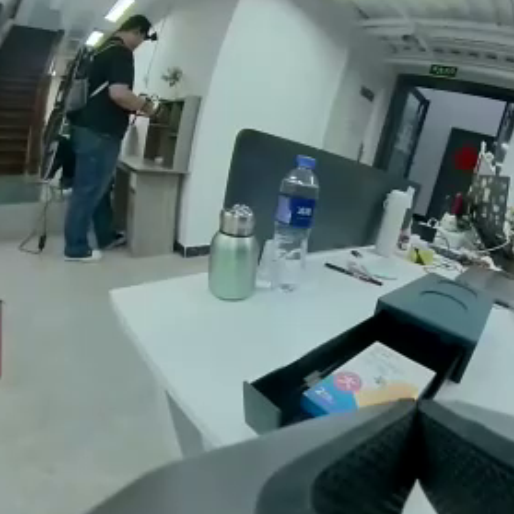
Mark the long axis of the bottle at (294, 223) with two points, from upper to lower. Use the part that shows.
(304, 156) and (287, 290)
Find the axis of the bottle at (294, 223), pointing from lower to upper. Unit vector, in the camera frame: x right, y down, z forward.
(0.06, -0.95, -0.29)
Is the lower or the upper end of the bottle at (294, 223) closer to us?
Upper.
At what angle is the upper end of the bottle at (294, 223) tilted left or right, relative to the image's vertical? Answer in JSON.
{"direction": "right", "degrees": 7}
